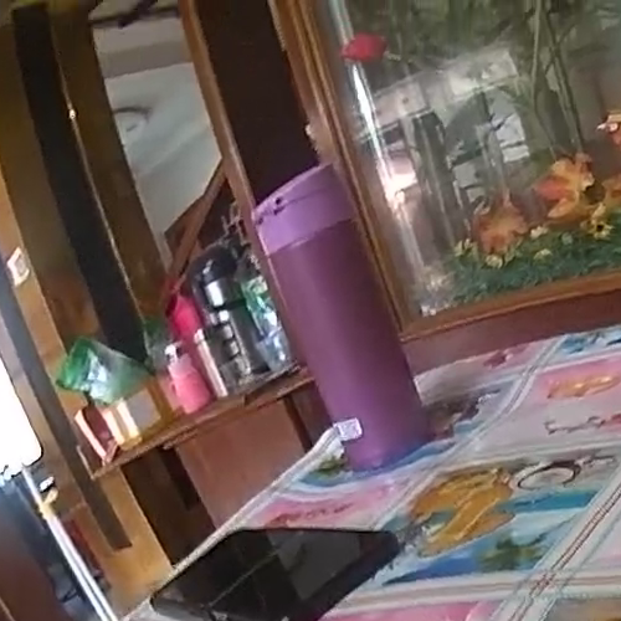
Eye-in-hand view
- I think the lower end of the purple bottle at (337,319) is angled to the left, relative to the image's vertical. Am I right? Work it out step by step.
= Ends: lower (400,457); upper (279,183)
Result: No.
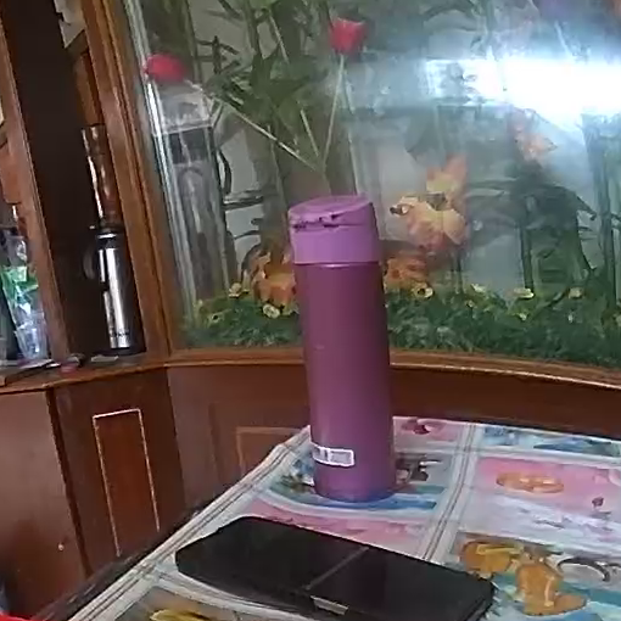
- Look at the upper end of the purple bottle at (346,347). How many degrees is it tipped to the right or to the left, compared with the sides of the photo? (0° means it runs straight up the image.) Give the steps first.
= Ends: upper (327,196); lower (357,501)
Result: 6 degrees to the left.
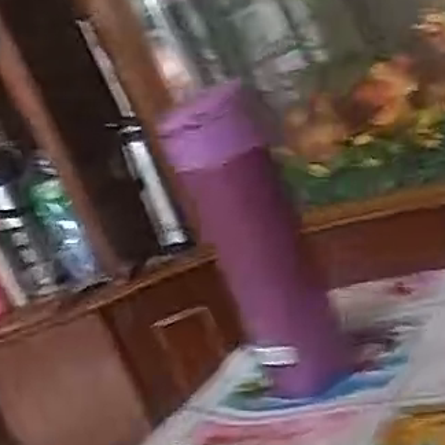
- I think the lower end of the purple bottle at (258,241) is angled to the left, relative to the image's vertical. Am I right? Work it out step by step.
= Ends: lower (316,395); upper (195,92)
Result: No.
